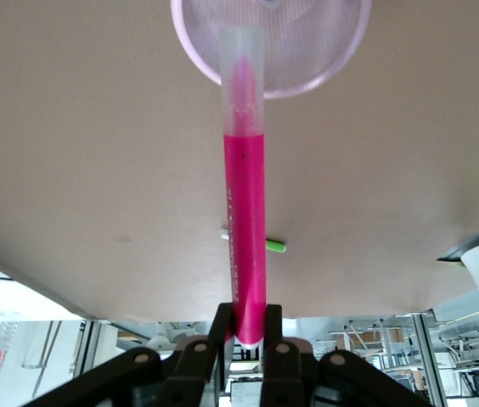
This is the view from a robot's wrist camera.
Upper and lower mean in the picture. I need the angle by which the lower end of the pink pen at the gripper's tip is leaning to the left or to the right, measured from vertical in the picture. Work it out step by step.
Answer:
Ends: lower [250, 348]; upper [242, 27]
Result: 2° right
